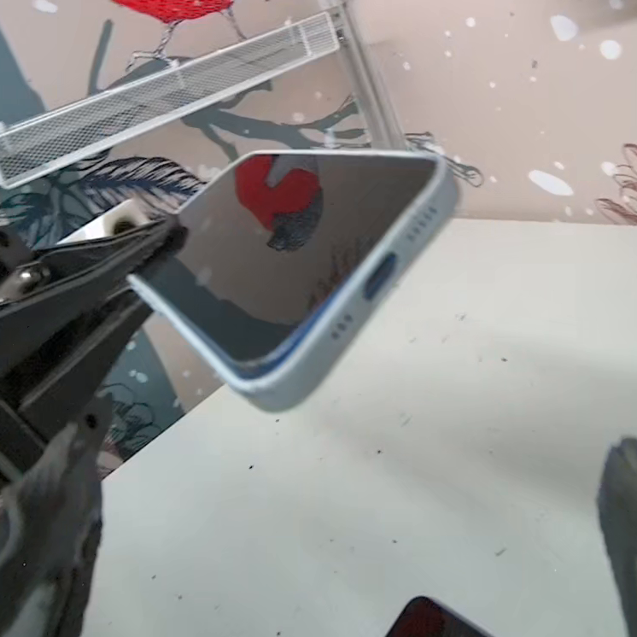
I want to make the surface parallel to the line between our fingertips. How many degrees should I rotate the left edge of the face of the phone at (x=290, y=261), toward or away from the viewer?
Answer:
turn it 34 deg toward the viewer
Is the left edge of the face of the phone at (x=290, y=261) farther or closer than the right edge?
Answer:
farther
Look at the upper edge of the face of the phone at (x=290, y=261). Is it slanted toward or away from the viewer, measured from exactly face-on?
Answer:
away
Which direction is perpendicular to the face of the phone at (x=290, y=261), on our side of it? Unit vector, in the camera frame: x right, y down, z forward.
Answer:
x=-0.58, y=-0.65, z=-0.49
